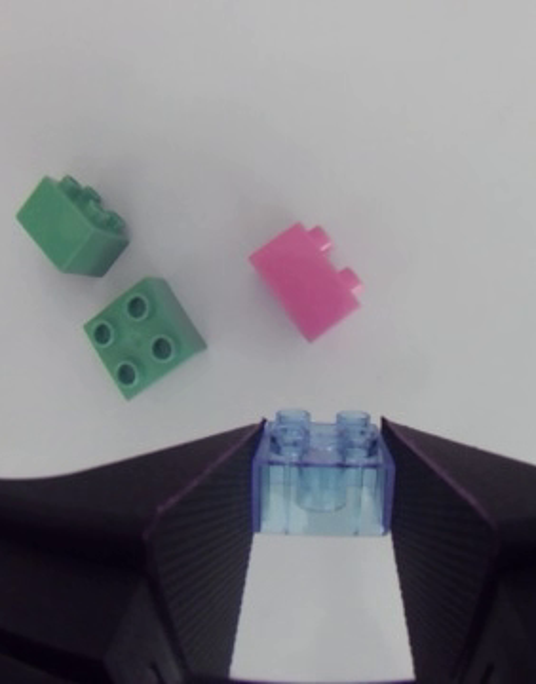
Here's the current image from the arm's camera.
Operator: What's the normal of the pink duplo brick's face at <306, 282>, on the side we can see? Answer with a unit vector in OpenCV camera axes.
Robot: x=-0.11, y=0.07, z=-0.99
